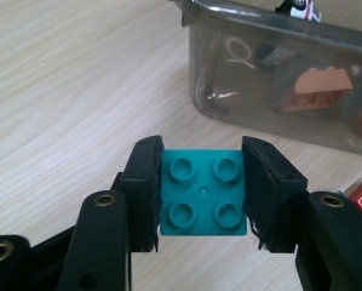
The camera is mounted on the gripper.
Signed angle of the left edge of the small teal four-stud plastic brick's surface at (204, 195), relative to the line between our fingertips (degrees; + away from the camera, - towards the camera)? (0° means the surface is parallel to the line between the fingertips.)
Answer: 0
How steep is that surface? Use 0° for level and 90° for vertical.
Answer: 9°
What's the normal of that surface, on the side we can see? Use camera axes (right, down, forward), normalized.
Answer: x=0.01, y=-0.20, z=-0.98
